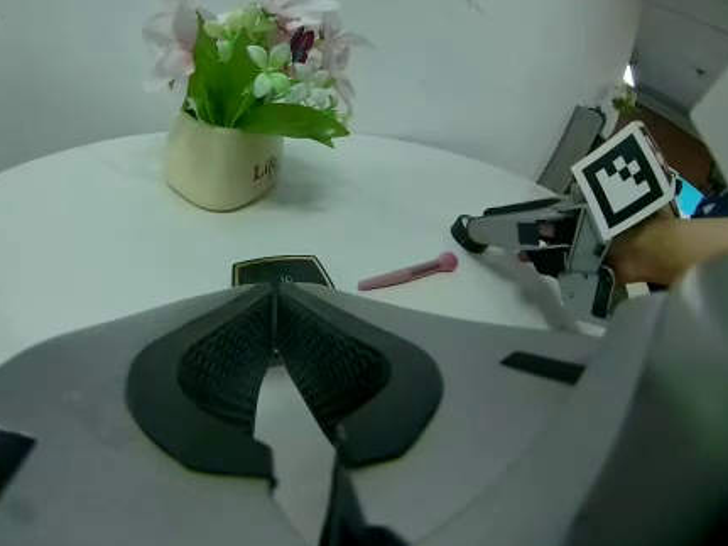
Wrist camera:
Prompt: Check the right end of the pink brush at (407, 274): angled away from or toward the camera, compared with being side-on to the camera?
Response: away

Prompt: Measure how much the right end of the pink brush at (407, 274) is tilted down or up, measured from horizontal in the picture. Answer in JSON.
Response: {"direction": "up", "degrees": 16}

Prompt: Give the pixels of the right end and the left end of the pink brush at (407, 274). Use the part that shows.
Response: (457, 259) and (358, 287)

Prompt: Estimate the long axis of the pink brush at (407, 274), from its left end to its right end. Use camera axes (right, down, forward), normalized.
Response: x=0.79, y=-0.17, z=0.59

